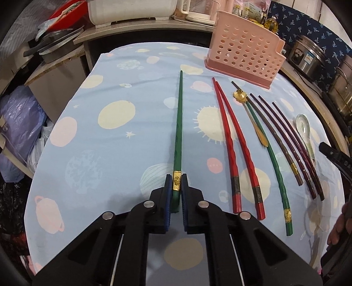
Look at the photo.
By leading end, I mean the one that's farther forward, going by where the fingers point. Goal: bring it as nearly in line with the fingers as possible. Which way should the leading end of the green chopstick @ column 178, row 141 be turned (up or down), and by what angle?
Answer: turn it 41° down
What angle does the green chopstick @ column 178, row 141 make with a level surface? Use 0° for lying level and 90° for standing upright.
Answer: 1°
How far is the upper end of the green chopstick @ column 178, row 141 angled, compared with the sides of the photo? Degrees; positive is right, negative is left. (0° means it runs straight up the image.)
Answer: 2
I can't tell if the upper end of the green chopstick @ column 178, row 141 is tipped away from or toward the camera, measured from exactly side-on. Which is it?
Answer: away from the camera
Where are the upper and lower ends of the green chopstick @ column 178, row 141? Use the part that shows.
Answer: column 181, row 70 and column 175, row 212
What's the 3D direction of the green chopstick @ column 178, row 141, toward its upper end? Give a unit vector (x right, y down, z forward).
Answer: [0.04, -0.83, 0.55]
